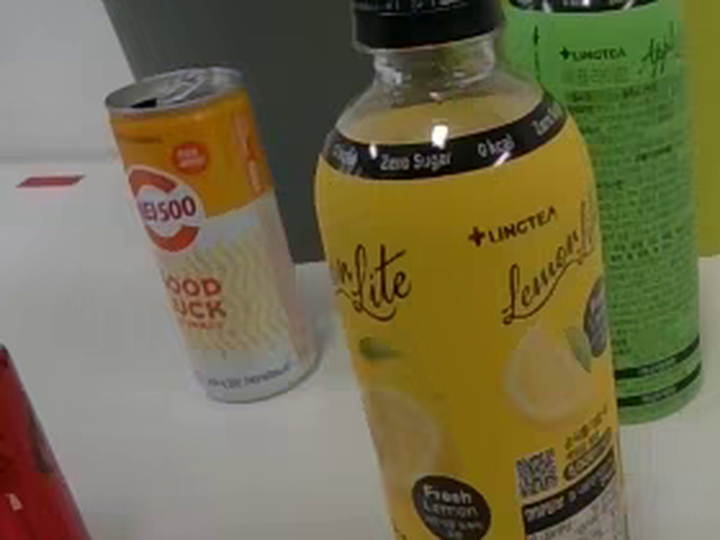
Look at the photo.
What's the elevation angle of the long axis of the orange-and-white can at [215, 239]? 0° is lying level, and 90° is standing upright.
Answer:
89 deg
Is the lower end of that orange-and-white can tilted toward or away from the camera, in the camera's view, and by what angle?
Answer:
Away by 22 deg
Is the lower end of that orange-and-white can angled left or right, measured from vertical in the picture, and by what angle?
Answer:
Right by 16 deg
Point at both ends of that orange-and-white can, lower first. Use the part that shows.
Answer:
[262, 397] and [167, 73]
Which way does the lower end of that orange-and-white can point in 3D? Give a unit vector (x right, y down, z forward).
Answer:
(0.19, 0.89, 0.41)
